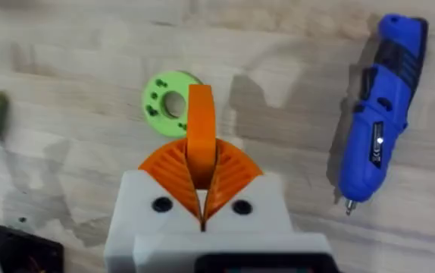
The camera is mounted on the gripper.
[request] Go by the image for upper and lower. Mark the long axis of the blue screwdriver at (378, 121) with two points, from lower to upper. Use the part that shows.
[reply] (348, 215) and (413, 14)
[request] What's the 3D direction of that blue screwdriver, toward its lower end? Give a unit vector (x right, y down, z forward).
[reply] (-0.21, 0.96, 0.17)
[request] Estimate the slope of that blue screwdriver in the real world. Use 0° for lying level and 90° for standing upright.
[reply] 4°
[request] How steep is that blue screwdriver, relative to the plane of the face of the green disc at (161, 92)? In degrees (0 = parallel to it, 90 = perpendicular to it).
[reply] 4°
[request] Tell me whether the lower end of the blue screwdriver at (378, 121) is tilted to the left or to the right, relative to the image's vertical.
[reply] Left
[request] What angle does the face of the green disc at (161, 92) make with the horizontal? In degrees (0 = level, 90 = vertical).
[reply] 0°
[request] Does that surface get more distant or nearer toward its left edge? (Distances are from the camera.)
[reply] More distant
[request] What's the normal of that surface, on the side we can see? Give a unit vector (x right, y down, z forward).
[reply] (-0.17, 0.20, -0.96)
